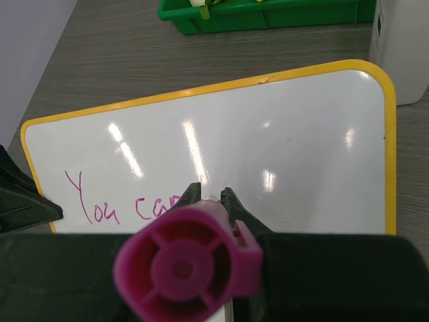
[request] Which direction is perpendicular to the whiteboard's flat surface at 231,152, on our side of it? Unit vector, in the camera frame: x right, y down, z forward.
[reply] x=-0.39, y=0.29, z=-0.88
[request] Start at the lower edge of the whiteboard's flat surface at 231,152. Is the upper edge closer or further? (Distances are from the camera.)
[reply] Closer
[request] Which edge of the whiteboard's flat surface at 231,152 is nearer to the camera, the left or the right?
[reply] The right edge
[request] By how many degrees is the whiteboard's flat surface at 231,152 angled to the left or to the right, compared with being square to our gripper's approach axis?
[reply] 26 degrees to the left
